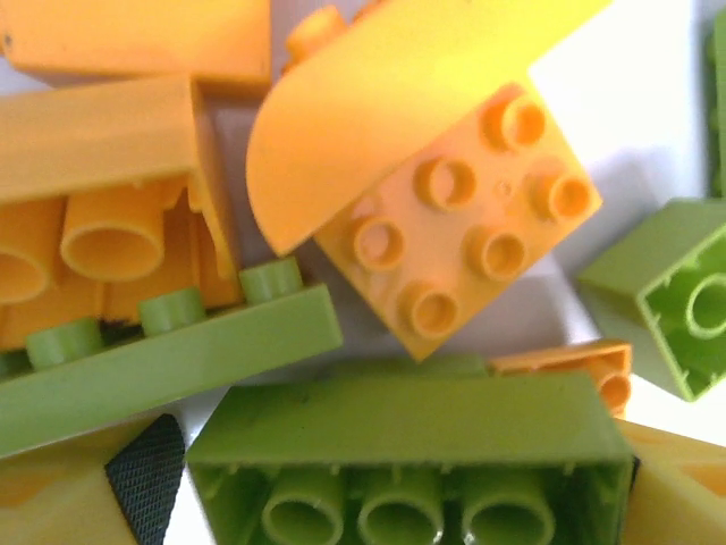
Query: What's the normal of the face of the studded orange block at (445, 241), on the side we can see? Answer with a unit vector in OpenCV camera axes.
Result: (0.24, 0.24, -0.94)
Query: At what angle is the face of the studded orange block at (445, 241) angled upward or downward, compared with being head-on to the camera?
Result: downward by 11°
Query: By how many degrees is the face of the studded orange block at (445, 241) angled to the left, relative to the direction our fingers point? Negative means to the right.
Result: -15
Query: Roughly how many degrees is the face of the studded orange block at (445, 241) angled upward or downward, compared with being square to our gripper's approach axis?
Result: upward by 11°
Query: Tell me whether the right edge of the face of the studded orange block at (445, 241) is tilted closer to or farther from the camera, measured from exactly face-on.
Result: farther from the camera
